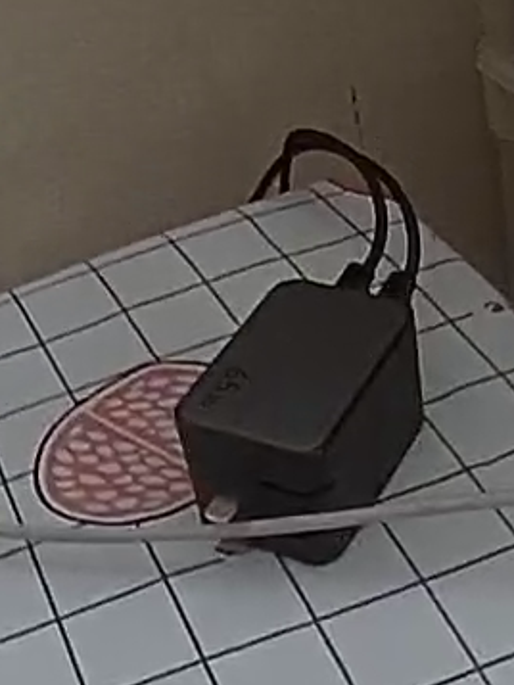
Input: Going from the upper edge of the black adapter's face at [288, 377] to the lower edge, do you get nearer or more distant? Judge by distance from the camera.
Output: Nearer.
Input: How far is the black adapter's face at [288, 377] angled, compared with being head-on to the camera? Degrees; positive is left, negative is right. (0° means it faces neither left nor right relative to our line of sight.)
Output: 10
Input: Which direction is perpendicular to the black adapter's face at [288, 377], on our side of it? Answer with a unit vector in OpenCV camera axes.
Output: [-0.14, -0.79, -0.60]
